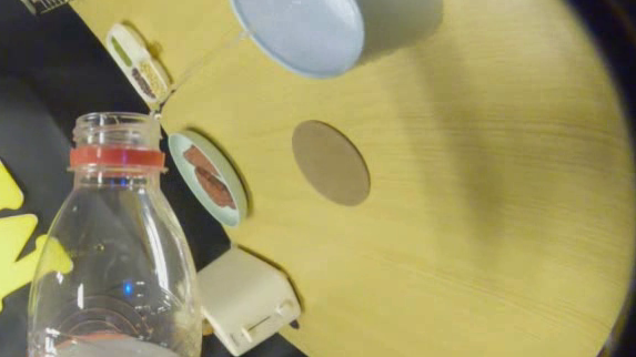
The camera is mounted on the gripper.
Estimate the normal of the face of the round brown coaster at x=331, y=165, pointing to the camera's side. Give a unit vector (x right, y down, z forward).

(-0.74, 0.48, -0.47)

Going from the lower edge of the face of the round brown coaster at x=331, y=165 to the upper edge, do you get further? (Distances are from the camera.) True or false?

False

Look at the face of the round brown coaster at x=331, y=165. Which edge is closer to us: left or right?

Right

